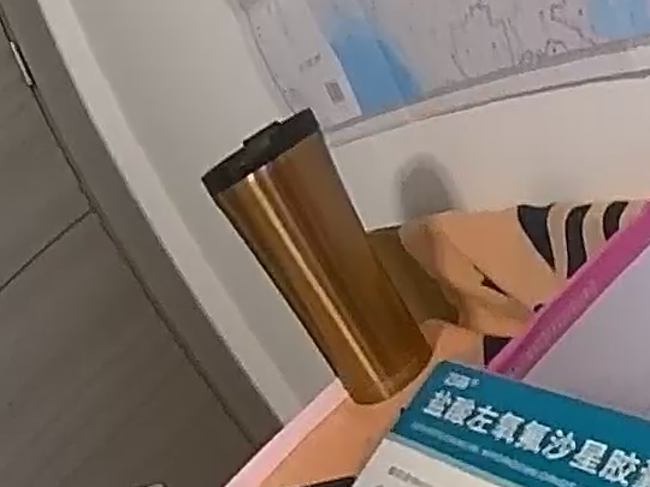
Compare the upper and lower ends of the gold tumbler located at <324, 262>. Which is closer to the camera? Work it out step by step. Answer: Ends: upper <255, 133>; lower <399, 389>
Axis, lower to upper (right, down, forward): (-0.49, -0.83, -0.26)
Result: the upper end
